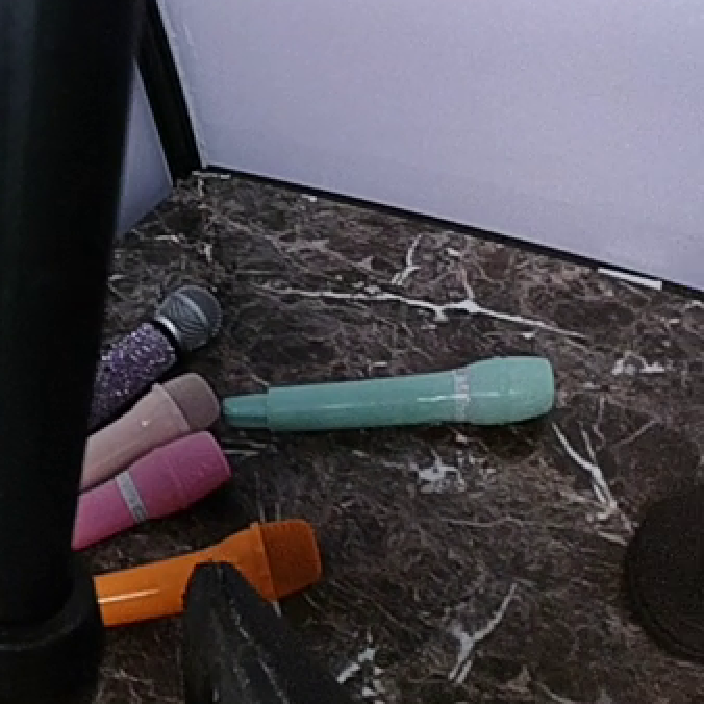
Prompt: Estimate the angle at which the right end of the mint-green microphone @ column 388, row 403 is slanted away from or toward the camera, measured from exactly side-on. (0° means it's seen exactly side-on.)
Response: 3° toward

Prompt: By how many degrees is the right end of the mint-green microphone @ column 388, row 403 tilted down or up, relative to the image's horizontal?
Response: 5° up

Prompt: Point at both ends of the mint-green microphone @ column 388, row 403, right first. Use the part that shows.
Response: column 553, row 384 and column 223, row 414

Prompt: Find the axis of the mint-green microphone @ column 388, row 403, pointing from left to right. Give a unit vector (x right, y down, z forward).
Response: x=0.99, y=-0.08, z=-0.10

